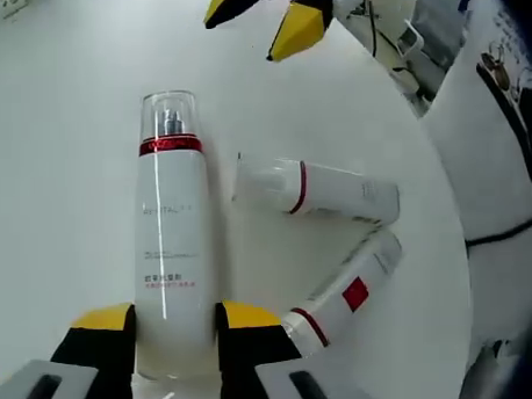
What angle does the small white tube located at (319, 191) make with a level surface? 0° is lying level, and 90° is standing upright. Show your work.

Ends: left (236, 179); right (400, 205)
Axis, right to left (right, down, forward): (-0.98, -0.14, -0.14)
Up: (0.24, -0.35, -0.91)
Result: 3°

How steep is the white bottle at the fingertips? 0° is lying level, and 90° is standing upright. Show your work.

Ends: upper (165, 92); lower (179, 377)
Axis, lower to upper (right, down, forward): (-0.18, -0.94, 0.29)
Up: (0.24, -0.35, -0.91)
Result: 1°

